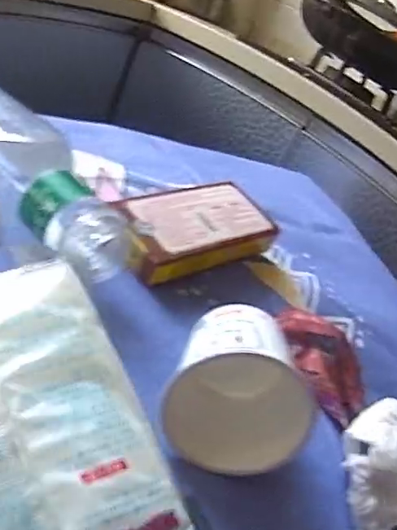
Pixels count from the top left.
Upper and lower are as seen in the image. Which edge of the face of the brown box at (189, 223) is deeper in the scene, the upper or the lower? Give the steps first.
Normal (right, down, forward): (0.37, -0.68, -0.63)
Result: the upper edge
